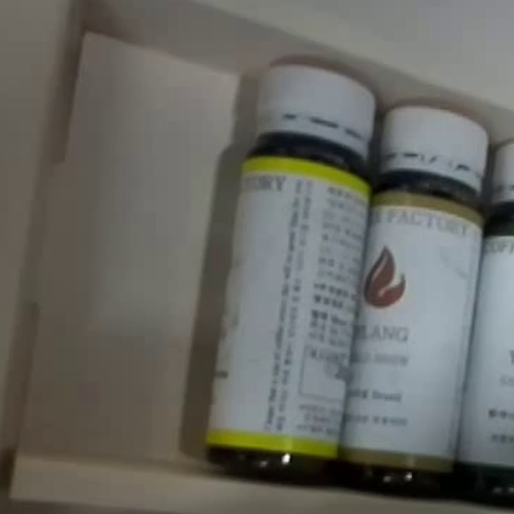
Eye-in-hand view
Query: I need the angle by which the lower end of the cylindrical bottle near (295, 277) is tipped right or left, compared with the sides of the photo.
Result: 8 degrees left
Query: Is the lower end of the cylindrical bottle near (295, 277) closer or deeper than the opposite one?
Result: Closer
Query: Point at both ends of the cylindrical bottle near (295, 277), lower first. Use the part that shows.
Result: (266, 477) and (325, 70)
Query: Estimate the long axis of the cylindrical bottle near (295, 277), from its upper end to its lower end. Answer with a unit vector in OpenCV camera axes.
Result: x=-0.17, y=0.94, z=-0.28
